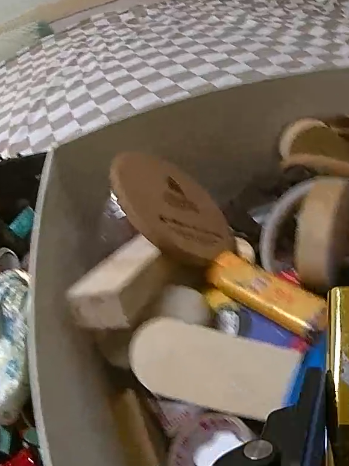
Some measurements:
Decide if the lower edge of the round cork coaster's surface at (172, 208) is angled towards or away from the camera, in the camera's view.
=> Towards.
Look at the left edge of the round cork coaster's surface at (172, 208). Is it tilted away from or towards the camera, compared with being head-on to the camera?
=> Towards.
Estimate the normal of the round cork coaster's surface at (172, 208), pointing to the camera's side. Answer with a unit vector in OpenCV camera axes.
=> (0.58, -0.66, -0.49)
